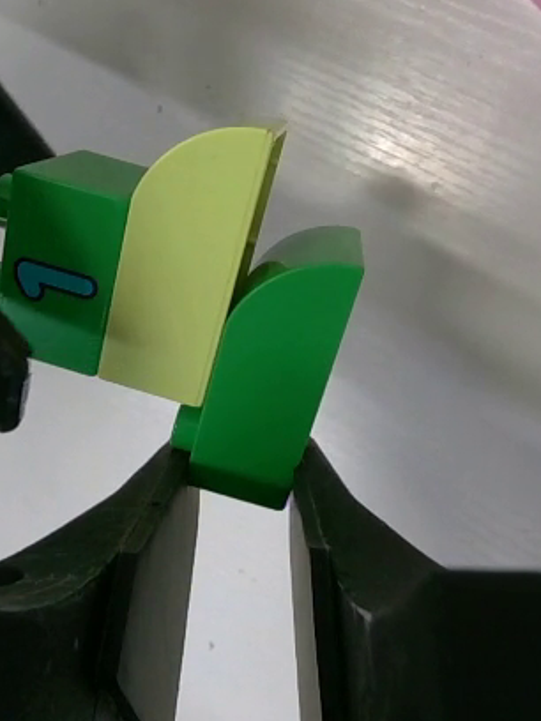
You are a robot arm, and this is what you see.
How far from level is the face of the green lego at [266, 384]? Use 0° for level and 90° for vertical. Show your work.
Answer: Normal (right, down, forward): x=-0.07, y=0.39, z=-0.92
Up: x=-0.32, y=0.20, z=-0.93
Result: 18°
